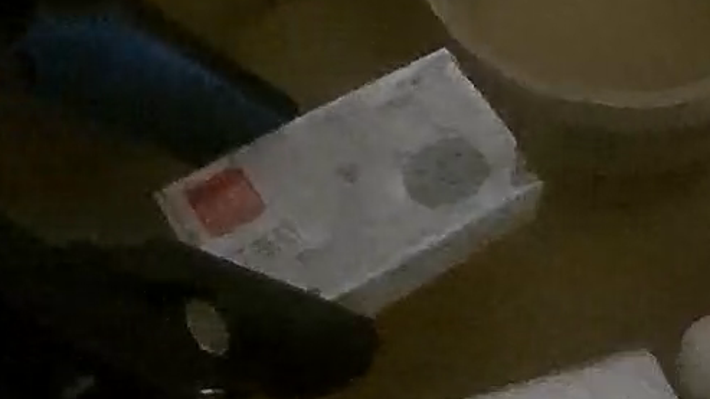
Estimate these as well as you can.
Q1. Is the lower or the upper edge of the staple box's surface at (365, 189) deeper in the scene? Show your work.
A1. Normal (right, down, forward): (0.03, -0.42, -0.91)
Result: Upper

